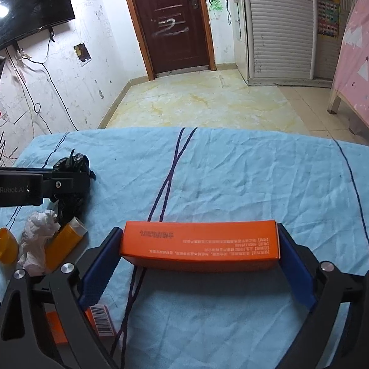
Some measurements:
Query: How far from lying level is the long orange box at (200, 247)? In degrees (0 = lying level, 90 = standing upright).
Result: 1°
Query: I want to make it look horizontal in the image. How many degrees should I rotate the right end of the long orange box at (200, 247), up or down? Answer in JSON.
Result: {"turn": "down", "degrees": 1}
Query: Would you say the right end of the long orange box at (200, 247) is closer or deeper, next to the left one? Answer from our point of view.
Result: closer
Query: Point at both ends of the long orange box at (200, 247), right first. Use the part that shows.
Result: (279, 242) and (121, 244)
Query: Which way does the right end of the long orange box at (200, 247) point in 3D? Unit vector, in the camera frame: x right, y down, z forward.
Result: [0.98, -0.05, -0.21]
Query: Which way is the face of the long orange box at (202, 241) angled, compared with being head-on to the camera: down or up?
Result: up
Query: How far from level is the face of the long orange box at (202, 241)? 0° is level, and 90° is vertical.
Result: 0°
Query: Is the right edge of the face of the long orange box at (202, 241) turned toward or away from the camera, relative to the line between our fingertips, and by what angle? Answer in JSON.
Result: {"direction": "toward", "degrees": 9}
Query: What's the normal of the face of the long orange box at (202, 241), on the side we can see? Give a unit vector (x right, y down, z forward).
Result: [-0.19, -0.58, -0.79]
